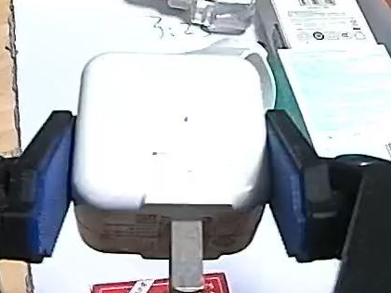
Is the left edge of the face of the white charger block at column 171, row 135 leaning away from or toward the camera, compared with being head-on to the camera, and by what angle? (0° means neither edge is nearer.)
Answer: 1° toward.
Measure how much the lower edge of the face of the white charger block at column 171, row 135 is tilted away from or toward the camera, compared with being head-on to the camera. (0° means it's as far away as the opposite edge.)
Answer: 36° toward.
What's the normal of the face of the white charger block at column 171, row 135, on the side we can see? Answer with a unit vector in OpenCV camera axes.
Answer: x=0.04, y=-0.58, z=-0.82
